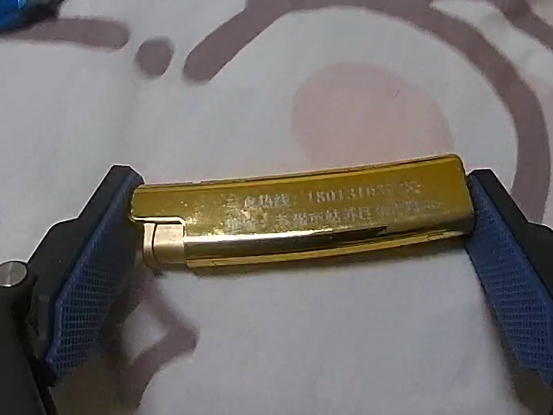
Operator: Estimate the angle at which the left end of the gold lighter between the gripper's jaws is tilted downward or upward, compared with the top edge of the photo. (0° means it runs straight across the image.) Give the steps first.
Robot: Ends: left [131, 228]; right [470, 194]
Result: 6 degrees down
